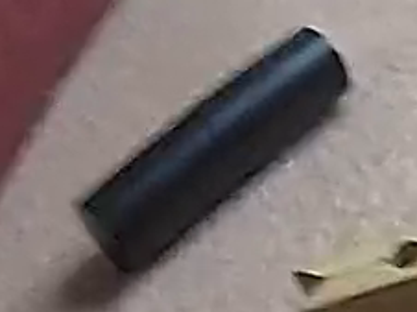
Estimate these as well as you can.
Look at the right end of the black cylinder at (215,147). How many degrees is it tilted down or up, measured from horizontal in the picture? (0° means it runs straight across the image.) 38° up
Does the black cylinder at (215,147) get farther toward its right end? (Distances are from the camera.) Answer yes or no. yes
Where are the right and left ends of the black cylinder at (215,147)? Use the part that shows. (339,56) and (97,245)
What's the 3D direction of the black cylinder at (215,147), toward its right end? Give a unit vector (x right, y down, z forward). [0.76, -0.59, 0.27]
